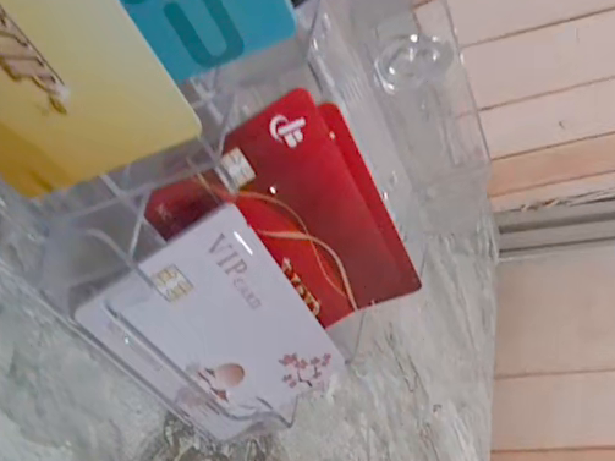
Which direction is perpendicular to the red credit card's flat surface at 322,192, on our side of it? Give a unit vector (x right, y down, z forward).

[0.30, 0.67, -0.68]

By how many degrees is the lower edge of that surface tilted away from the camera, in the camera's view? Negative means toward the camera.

43

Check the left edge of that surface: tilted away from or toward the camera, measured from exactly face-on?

toward

